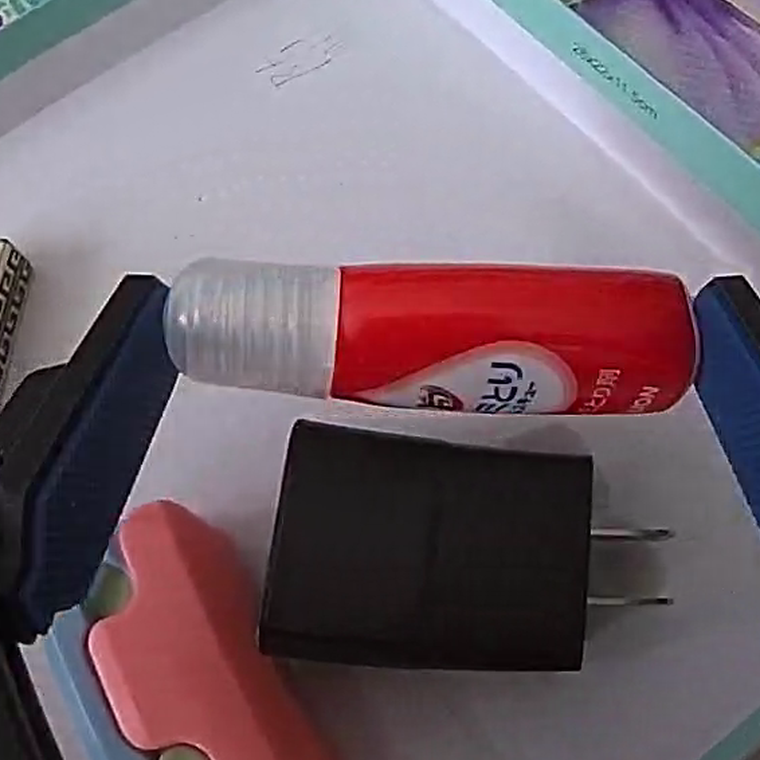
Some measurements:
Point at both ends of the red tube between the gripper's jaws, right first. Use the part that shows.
(697, 340) and (164, 319)
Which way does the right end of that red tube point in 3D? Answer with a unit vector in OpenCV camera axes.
(1.00, 0.05, -0.02)
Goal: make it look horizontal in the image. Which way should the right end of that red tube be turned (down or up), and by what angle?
turn it up by 2°
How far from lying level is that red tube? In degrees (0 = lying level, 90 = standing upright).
10°
